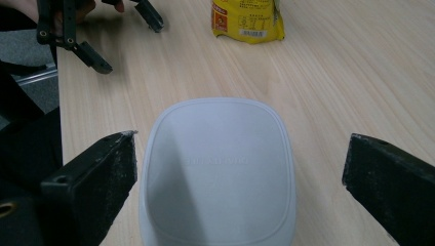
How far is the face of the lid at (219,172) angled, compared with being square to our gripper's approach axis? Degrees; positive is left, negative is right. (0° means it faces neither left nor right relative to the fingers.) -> 4
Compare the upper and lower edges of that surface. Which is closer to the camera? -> Lower.
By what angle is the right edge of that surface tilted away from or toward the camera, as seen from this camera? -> 2 degrees toward.
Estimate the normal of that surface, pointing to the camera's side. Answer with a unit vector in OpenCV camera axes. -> [-0.05, -0.44, -0.90]
